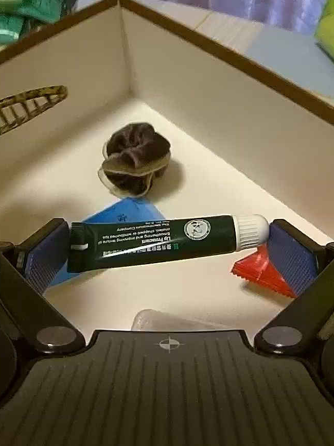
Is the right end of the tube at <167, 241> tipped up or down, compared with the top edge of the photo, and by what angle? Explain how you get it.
Ends: right <268, 225>; left <65, 251>
Result: 7 degrees up

